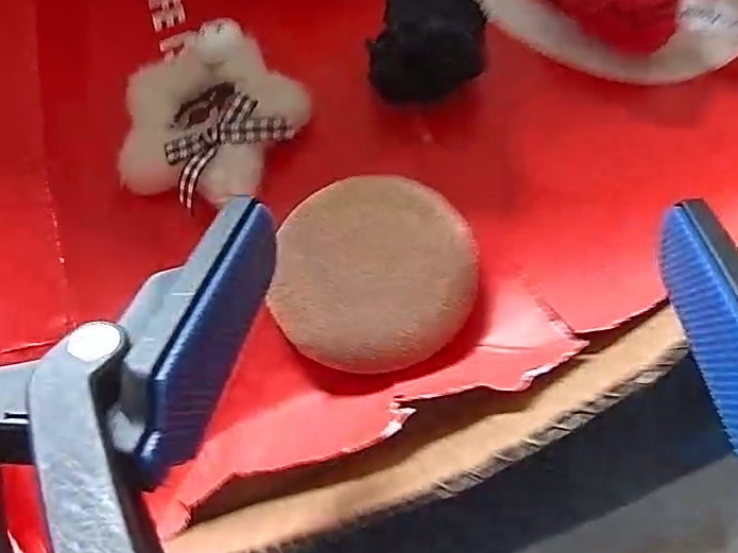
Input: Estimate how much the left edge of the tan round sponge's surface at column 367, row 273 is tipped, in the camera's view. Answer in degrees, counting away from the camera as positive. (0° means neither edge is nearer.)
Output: 6
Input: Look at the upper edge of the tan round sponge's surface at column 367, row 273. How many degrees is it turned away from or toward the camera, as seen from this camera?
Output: Away by 22 deg
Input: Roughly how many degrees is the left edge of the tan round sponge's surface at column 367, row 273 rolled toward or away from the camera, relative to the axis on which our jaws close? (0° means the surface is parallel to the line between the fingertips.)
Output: Toward by 1 deg
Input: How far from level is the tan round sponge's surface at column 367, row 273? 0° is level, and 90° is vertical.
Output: 3 deg
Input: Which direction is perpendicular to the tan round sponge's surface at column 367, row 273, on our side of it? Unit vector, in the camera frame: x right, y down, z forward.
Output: x=-0.10, y=-0.37, z=-0.92
